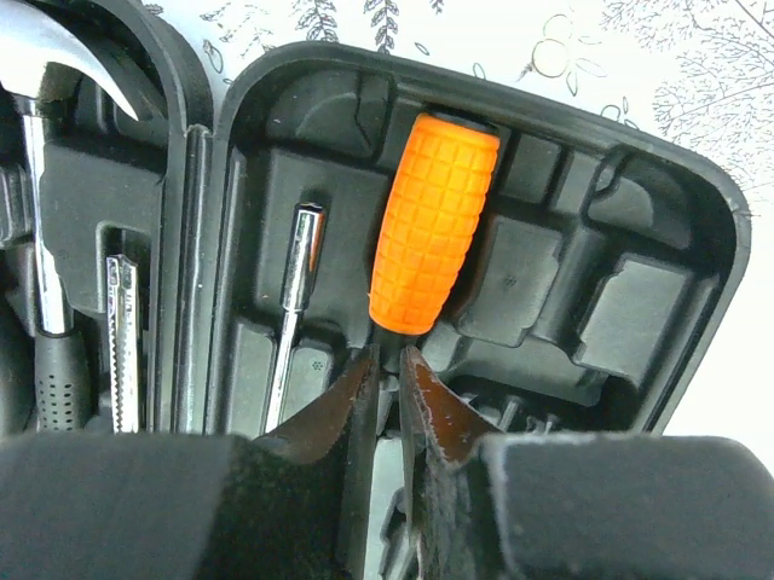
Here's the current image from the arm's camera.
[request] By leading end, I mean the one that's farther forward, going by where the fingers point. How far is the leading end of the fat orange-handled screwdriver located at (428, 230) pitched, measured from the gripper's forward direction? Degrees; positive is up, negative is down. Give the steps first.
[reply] Ends: upper (457, 119); lower (400, 333)
Axis, lower to upper (right, down, forward): [0.22, -0.90, -0.37]
Fingers: [0.01, -0.76, 0.65]
Result: 63
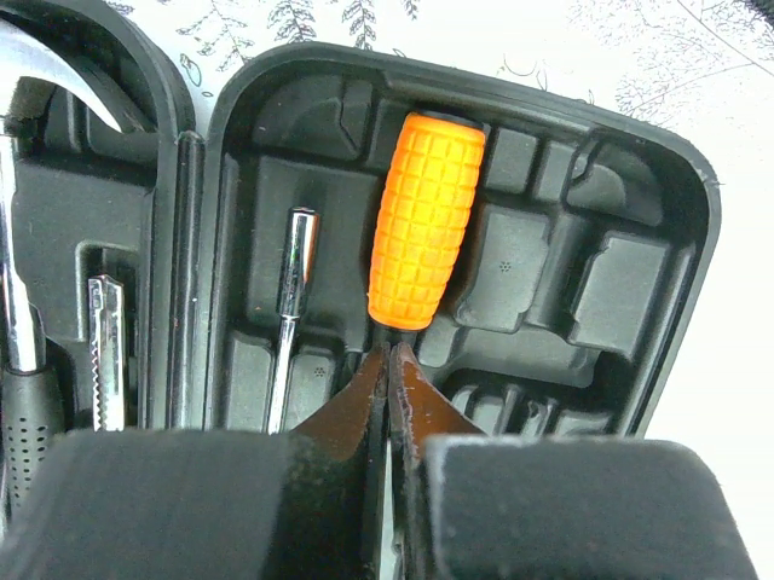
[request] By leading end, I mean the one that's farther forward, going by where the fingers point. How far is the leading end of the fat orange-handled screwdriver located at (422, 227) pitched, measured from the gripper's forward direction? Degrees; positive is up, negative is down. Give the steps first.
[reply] Ends: upper (450, 118); lower (395, 330)
Axis, lower to upper (right, down, forward): [0.23, -0.94, -0.25]
Fingers: [0.01, -0.76, 0.65]
Result: 55
